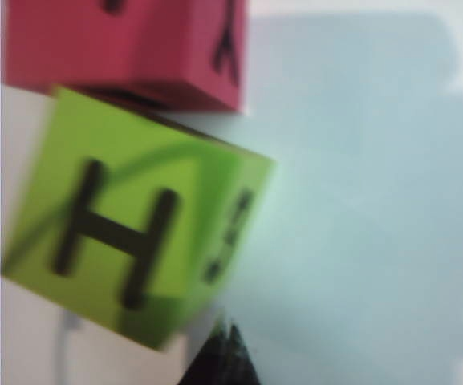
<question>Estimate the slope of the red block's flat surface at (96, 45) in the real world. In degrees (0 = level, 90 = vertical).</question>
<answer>1 degree.</answer>
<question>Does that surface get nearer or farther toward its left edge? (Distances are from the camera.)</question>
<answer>Farther.</answer>
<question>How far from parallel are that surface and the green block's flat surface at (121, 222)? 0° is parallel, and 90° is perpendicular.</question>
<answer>3 degrees.</answer>
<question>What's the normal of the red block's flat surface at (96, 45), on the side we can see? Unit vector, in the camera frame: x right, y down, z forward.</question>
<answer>(-0.28, 0.08, -0.96)</answer>
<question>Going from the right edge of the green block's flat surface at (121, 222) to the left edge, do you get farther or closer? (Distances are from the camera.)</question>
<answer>Farther.</answer>
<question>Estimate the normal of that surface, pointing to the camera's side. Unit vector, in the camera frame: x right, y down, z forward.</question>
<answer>(-0.23, 0.05, -0.97)</answer>
